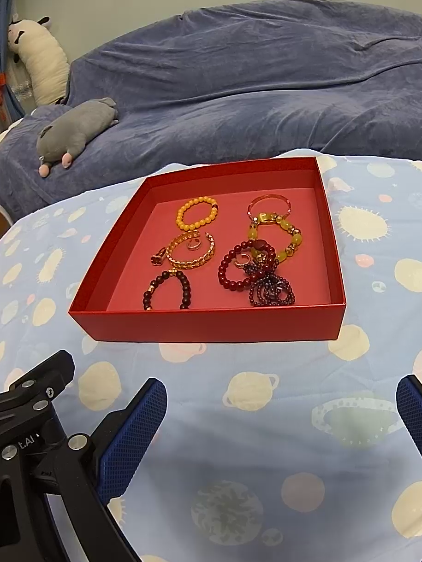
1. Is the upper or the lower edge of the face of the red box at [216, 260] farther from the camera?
Upper
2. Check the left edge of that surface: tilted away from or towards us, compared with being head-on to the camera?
Away
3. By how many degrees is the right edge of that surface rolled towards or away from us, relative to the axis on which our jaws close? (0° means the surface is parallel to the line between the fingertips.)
4° towards
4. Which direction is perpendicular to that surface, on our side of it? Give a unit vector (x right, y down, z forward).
x=-0.26, y=-0.65, z=-0.72
